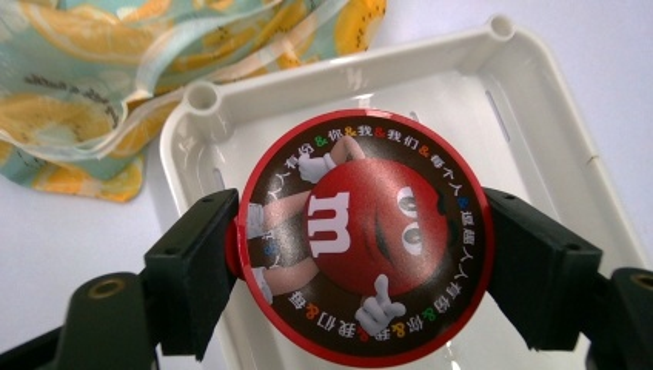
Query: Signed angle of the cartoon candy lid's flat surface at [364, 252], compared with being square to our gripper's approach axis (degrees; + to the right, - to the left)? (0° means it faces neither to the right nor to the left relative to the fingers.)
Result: 0
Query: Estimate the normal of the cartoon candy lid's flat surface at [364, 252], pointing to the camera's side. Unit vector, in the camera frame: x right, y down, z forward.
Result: (0.01, -0.17, -0.99)
